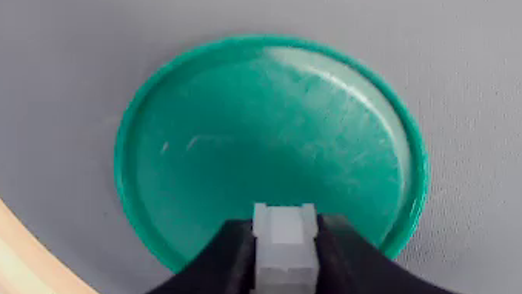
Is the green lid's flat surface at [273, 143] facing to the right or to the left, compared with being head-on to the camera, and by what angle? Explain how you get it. Normal (right, down, forward): x=-0.13, y=0.30, z=-0.94
Result: 6° to the left
